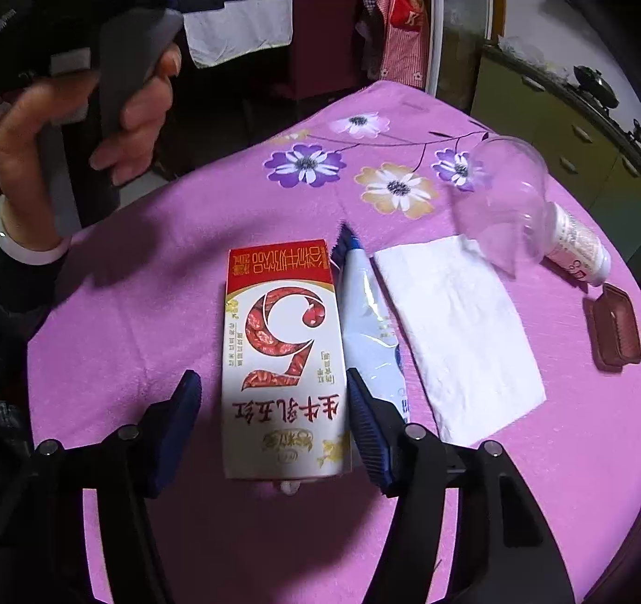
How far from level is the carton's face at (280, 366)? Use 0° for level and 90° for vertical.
2°
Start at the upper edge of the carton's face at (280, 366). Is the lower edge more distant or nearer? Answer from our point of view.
nearer
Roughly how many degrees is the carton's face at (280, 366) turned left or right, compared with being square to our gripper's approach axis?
left by 13°
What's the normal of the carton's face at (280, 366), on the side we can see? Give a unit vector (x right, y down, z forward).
x=0.00, y=-0.46, z=-0.89
